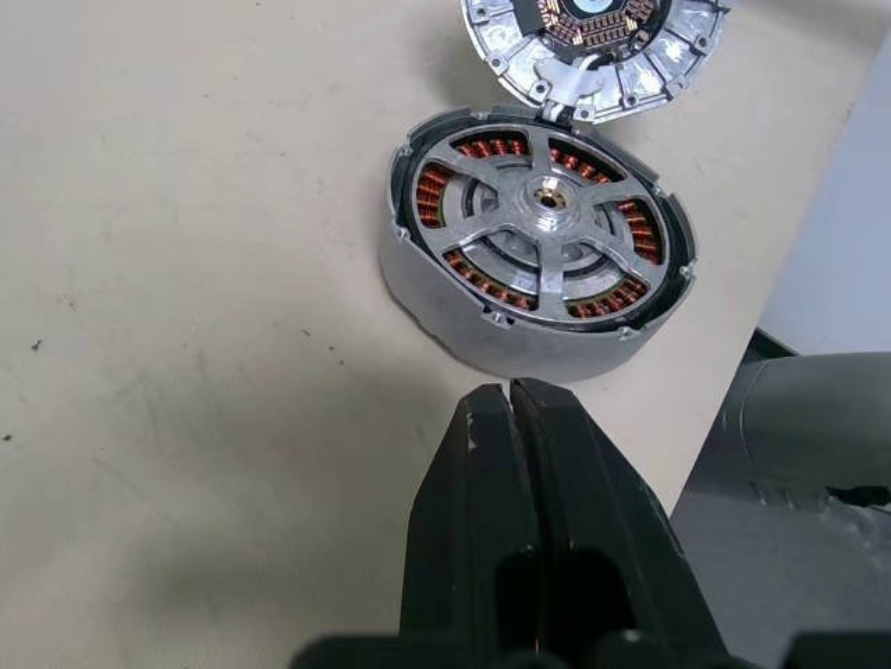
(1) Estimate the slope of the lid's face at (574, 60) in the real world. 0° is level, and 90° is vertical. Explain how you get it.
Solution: Normal (right, down, forward): x=-0.08, y=0.00, z=-1.00
Up: x=0.22, y=-0.49, z=-0.84
Result: 35 deg
